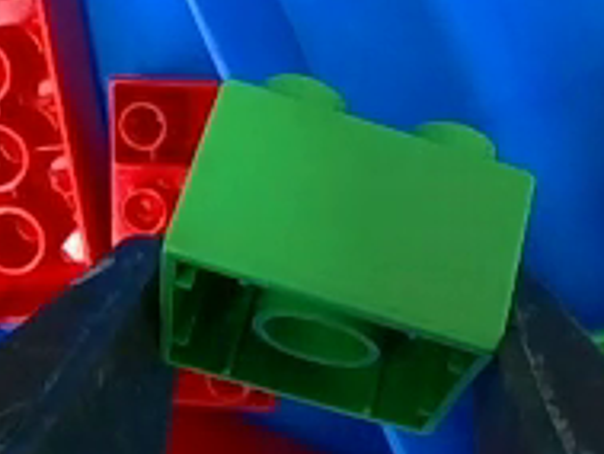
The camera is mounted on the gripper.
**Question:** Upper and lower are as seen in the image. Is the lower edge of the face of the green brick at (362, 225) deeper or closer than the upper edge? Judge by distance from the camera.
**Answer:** closer

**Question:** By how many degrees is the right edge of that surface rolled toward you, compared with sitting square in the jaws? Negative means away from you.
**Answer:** -5

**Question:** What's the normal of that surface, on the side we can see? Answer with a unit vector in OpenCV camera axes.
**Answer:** (0.03, -0.41, -0.91)

